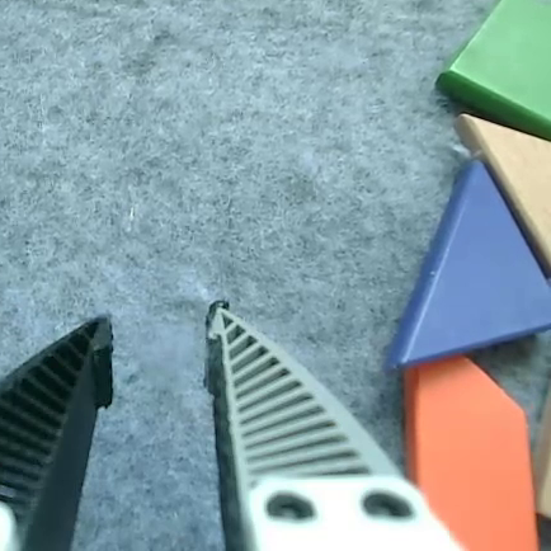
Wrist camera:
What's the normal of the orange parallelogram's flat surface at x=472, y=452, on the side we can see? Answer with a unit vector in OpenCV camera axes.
(0.10, -0.36, -0.93)
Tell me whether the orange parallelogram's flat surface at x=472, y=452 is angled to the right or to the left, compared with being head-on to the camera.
To the right.
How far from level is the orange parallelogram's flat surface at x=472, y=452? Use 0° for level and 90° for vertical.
7 degrees.
